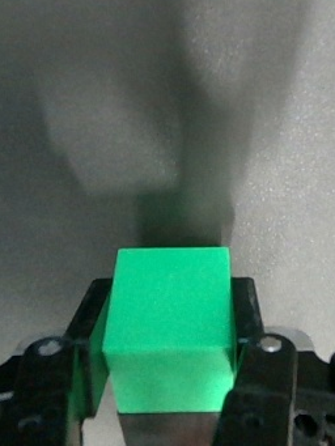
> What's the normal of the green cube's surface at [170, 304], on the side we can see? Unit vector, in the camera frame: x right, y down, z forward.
(-0.08, -0.71, -0.71)
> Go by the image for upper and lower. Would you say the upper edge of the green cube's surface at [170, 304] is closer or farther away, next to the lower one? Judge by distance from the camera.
farther away
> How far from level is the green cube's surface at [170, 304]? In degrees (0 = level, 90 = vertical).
87 deg
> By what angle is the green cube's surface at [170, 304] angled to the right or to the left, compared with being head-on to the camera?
left by 5 deg
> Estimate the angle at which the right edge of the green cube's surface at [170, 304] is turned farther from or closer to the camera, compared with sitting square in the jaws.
closer by 1 deg
